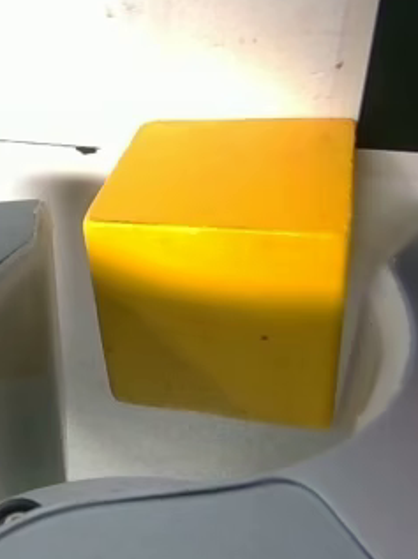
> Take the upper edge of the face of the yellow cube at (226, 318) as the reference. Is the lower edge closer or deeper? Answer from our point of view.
Deeper
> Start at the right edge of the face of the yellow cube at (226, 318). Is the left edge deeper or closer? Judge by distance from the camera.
Deeper
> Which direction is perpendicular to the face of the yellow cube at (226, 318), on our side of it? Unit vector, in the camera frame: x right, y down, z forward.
x=-0.17, y=0.53, z=-0.83
